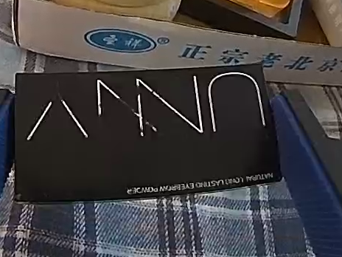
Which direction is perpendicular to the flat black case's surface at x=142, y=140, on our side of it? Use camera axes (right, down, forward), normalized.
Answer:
[0.21, -0.21, -0.95]
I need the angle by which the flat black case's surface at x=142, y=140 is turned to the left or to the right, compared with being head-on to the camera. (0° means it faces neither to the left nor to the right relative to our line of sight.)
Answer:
9° right
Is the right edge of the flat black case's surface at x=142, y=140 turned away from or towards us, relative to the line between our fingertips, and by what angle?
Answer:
8° away
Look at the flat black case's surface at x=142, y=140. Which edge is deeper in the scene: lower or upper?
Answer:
Upper
